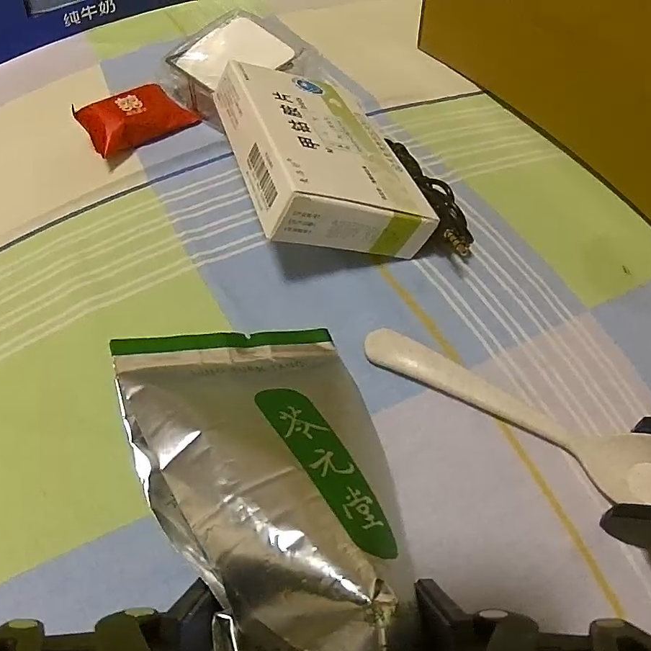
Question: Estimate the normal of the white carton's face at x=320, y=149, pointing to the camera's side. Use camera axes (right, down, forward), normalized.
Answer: [0.43, -0.62, -0.65]

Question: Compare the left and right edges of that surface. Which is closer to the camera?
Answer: Left.

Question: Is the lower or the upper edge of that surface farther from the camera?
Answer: Upper.

